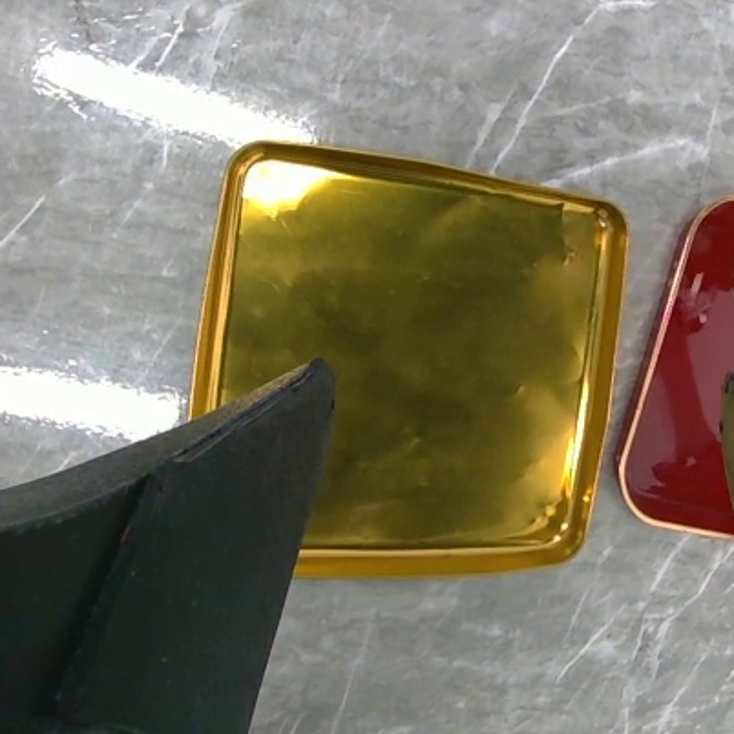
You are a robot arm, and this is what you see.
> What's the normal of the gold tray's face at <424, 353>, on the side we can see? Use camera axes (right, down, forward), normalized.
(0.13, 0.17, -0.98)
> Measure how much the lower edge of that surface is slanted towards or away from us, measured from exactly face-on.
9 deg away
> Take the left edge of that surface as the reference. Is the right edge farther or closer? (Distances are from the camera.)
Farther
